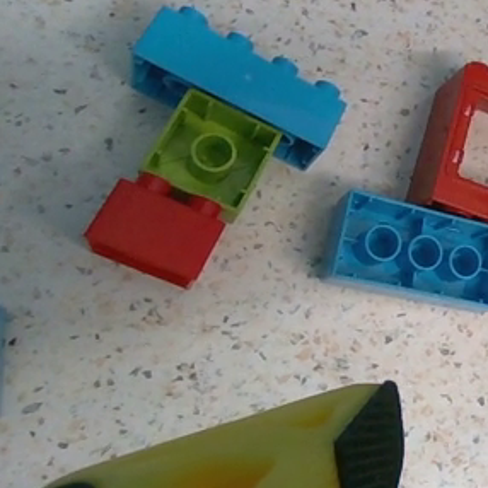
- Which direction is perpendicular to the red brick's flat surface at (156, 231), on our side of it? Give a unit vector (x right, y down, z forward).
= [0.12, -0.14, -0.98]
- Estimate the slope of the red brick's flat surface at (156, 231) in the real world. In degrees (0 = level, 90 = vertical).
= 0°
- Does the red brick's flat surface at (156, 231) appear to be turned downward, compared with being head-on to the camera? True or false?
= False
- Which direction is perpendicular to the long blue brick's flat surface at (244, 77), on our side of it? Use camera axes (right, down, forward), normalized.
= [0.11, -0.12, -0.99]
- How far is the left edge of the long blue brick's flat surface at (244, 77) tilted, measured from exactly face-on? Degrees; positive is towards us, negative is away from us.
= 8
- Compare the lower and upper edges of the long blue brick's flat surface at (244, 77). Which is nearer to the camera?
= Lower
